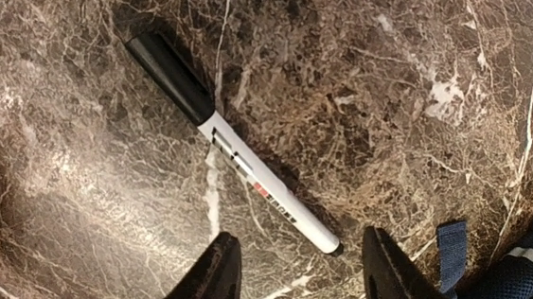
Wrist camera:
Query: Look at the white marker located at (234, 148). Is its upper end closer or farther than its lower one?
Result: closer
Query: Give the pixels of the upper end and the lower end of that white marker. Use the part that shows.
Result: (139, 32) and (339, 254)
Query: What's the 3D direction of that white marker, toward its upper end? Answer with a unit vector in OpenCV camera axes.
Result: x=-0.60, y=-0.69, z=-0.41
